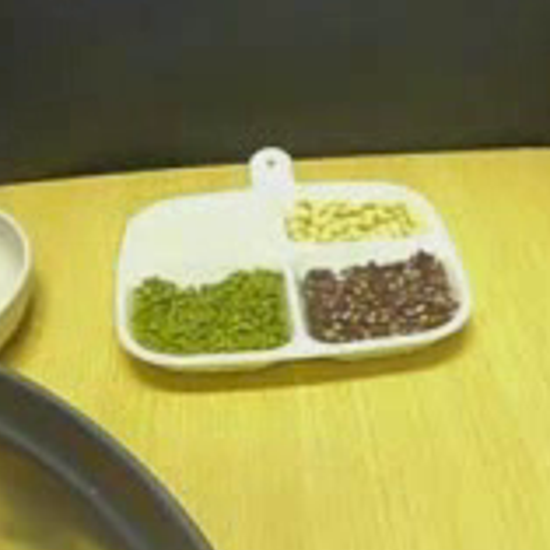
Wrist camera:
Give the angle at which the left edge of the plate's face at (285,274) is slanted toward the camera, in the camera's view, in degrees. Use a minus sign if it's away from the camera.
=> -5
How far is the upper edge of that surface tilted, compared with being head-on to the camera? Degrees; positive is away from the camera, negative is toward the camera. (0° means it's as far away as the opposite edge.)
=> 57
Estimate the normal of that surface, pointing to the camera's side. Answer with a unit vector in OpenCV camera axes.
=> (-0.06, -0.83, -0.55)
